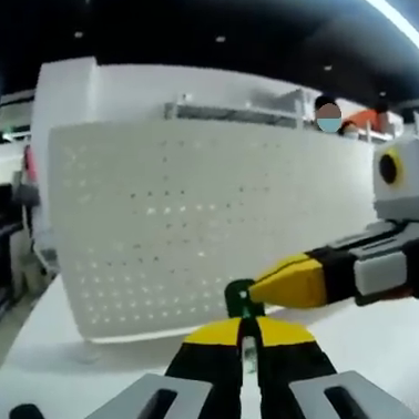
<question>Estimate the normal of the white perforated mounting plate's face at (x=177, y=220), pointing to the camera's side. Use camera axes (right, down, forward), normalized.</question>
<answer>x=0.30, y=0.12, z=-0.95</answer>
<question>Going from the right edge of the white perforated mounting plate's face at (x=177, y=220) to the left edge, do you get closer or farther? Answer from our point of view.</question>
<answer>Closer.</answer>
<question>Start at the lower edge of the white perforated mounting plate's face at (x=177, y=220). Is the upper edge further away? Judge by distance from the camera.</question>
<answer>Nope.</answer>
